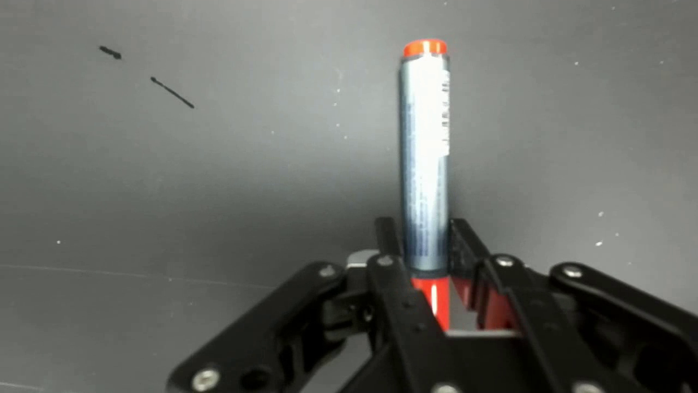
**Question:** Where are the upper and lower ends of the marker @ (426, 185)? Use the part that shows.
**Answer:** (421, 39) and (430, 328)

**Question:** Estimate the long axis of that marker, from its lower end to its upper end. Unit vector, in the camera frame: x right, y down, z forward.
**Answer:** x=-0.05, y=-0.99, z=-0.12

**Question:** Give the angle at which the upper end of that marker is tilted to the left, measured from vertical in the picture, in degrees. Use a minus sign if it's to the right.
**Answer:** 2

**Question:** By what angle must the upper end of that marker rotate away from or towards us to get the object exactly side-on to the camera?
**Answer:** Turn it away from us by 6°.

